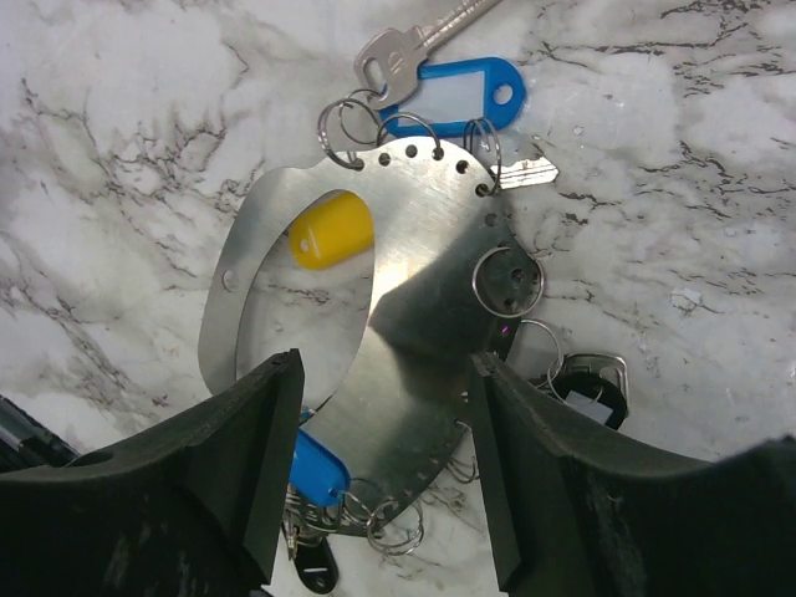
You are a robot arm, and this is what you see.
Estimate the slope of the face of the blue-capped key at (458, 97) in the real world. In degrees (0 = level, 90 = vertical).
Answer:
1 degree
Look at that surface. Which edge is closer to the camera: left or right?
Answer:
right
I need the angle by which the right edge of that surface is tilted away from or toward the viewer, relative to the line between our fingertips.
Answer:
toward by 27 degrees
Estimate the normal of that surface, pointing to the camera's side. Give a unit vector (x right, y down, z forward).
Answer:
(-0.47, 0.21, -0.86)
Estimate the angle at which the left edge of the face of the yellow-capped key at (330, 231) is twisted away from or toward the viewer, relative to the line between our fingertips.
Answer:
away by 27 degrees
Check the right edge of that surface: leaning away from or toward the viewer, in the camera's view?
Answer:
toward
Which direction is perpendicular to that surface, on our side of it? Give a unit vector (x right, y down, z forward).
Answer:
(-0.47, 0.27, -0.84)
